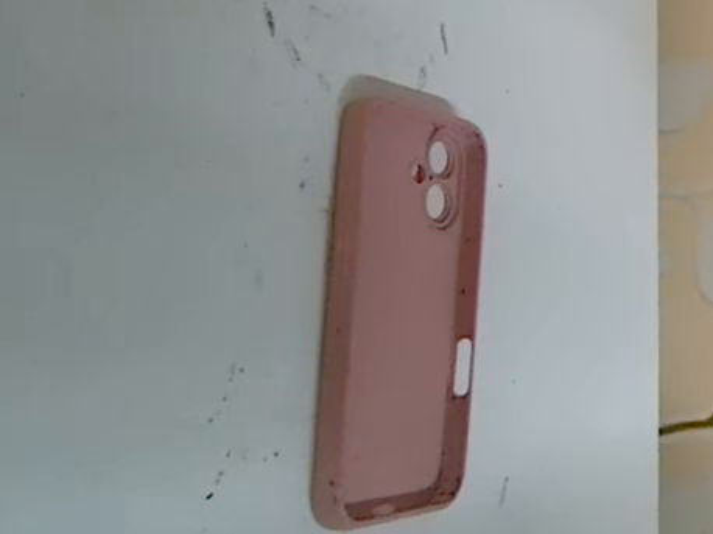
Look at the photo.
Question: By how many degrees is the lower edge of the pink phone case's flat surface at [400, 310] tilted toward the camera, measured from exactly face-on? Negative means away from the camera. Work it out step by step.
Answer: Normal (right, down, forward): x=0.81, y=-0.03, z=-0.58
Result: 2

